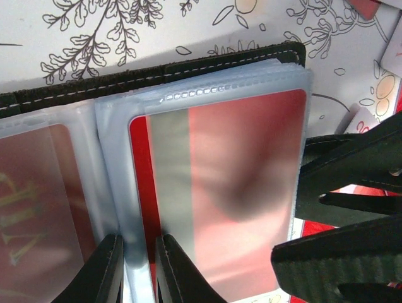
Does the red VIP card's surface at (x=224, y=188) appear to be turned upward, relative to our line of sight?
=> No
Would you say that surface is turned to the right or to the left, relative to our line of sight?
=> To the right
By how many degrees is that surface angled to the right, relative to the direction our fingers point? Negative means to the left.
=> 14
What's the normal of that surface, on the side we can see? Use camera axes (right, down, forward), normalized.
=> [0.43, 0.38, -0.82]
